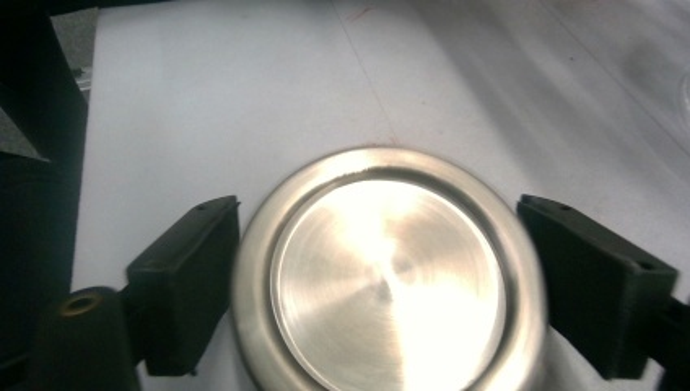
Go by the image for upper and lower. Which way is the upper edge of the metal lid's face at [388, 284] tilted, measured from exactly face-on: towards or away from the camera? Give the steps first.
Normal (right, down, forward): x=-0.03, y=-0.54, z=-0.84
Result: away from the camera
